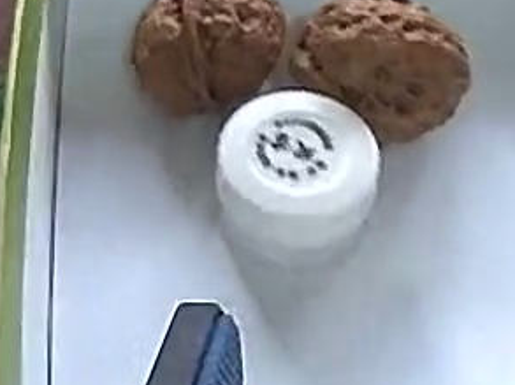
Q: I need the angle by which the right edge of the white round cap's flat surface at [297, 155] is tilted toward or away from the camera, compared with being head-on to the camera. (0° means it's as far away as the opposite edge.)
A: away from the camera by 6°
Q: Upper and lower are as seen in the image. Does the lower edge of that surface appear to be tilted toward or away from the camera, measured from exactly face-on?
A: toward the camera
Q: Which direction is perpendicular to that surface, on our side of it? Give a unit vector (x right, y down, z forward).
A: (0.05, -0.58, -0.81)
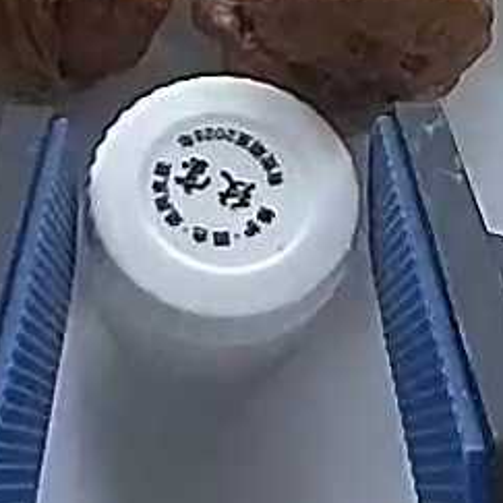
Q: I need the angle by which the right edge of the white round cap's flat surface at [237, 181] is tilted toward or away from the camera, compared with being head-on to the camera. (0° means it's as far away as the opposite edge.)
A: away from the camera by 7°
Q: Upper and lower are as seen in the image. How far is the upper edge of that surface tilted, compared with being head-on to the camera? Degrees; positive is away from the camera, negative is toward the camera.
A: 20
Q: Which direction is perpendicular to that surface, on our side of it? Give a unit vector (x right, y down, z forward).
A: (0.13, -0.29, -0.95)
